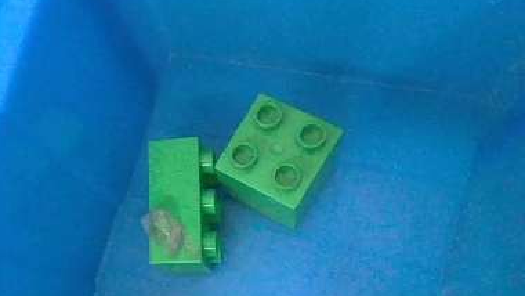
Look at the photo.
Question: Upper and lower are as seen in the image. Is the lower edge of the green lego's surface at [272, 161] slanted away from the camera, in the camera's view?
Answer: Nope.

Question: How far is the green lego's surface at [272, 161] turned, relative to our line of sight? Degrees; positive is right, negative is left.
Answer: -2

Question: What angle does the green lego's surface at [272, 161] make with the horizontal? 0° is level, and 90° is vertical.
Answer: 0 degrees.

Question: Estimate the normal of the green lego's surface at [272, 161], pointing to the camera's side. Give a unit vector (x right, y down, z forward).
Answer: x=-0.06, y=-0.31, z=-0.95

